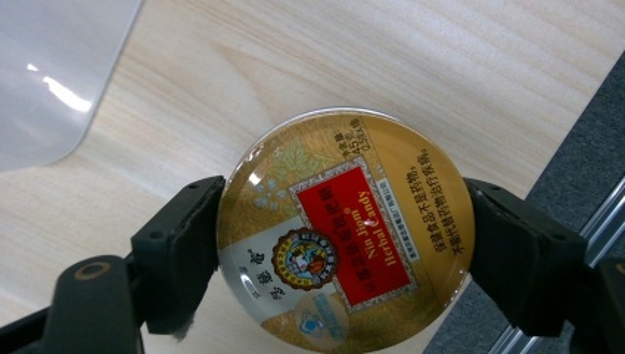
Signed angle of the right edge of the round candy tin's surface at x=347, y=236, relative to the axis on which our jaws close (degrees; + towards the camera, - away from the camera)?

1

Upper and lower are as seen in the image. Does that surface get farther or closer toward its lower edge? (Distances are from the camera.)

farther

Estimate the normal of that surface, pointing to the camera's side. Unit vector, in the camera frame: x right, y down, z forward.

(-0.02, 0.20, -0.98)

